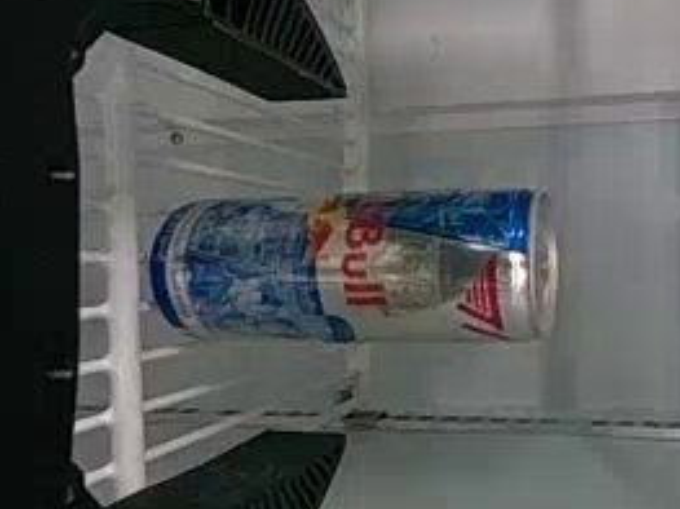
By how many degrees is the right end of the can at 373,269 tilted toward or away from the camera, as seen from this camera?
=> 31° toward
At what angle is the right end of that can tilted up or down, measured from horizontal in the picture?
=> 3° up
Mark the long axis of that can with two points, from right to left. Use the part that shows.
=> 557,261 and 151,279
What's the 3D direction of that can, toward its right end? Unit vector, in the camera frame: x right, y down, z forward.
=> [0.86, -0.05, -0.51]
